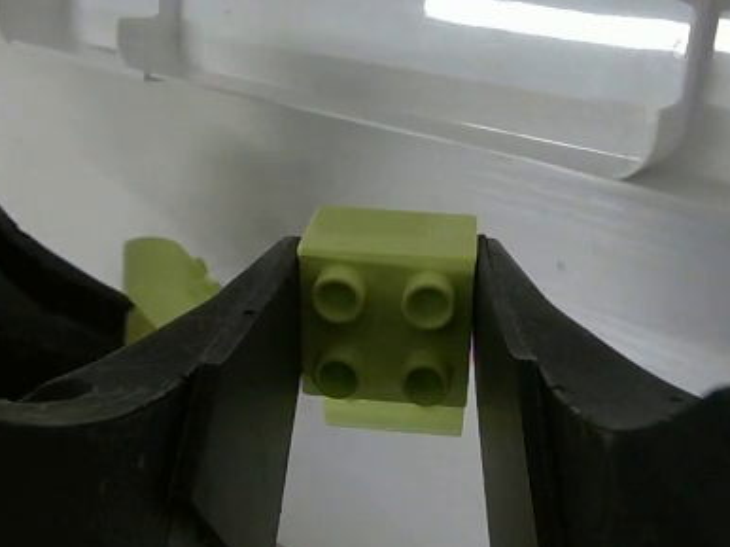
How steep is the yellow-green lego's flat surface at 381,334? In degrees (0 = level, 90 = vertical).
28°
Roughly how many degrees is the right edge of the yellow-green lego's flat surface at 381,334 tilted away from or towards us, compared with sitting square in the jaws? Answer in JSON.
{"direction": "towards", "degrees": 5}
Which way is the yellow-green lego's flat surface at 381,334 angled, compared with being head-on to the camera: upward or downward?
down
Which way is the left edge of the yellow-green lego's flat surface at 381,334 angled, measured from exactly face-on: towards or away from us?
away
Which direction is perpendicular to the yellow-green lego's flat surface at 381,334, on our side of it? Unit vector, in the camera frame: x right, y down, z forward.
x=-0.17, y=0.37, z=-0.91
